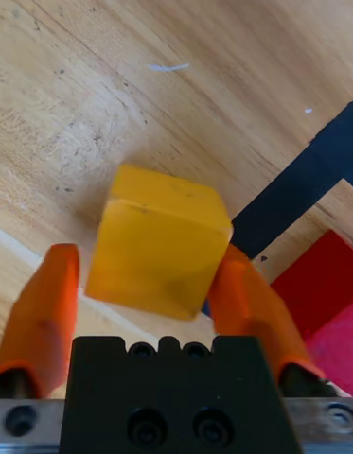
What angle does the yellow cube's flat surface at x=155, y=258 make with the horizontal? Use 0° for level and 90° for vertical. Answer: 5 degrees.
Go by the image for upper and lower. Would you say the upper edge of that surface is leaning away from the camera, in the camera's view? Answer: No.
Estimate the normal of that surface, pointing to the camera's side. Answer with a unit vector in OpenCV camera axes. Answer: [0.09, 0.32, -0.94]
